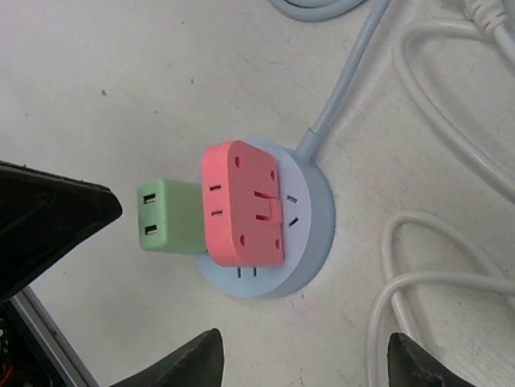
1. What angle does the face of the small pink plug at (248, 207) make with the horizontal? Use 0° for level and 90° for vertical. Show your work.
Normal (right, down, forward): [0.81, -0.16, -0.56]
Up: [-0.61, -0.14, -0.78]
Result: 88 degrees
